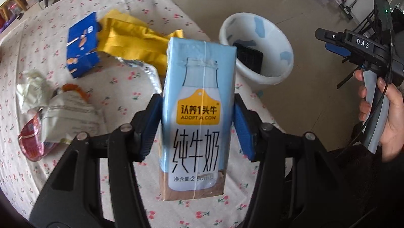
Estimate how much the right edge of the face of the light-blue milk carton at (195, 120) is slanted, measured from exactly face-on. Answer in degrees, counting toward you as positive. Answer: -12
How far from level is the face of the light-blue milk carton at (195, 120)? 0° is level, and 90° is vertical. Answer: 18 degrees
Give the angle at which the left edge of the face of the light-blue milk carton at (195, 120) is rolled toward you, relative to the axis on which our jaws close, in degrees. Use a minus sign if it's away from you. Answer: 11
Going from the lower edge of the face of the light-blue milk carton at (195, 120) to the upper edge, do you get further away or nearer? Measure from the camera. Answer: Nearer
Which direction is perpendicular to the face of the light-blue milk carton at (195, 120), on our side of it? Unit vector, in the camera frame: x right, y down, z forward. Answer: (0.24, 0.11, -0.96)
